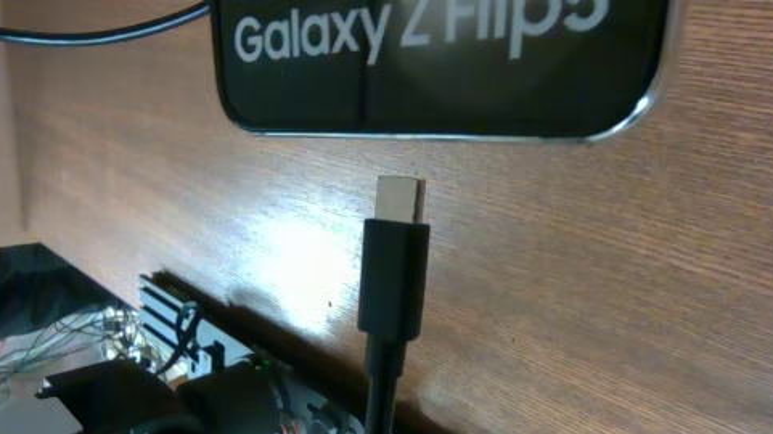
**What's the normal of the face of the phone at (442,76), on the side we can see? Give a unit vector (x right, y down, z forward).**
(-0.56, 0.14, -0.82)

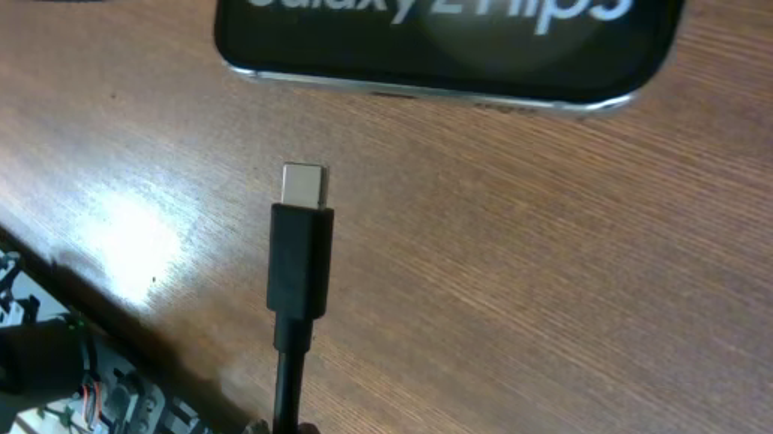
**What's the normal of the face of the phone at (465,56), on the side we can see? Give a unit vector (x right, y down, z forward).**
(-0.20, -0.03, -0.98)

